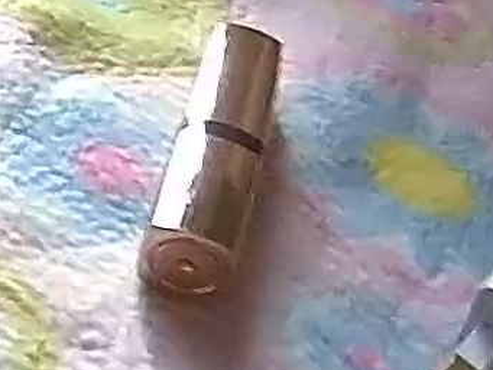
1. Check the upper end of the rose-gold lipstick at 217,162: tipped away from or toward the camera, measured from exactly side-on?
away
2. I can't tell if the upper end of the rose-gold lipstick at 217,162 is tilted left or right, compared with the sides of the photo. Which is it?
right
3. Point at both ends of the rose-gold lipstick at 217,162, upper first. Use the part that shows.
250,25 and 181,299
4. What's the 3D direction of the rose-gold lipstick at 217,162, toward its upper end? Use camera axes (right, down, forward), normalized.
x=0.17, y=-0.72, z=0.67
